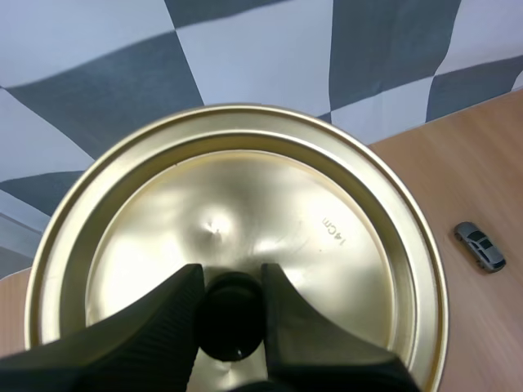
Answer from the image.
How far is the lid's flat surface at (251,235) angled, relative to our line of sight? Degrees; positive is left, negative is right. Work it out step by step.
Normal (right, down, forward): x=-0.02, y=-0.16, z=-0.99
Result: 3
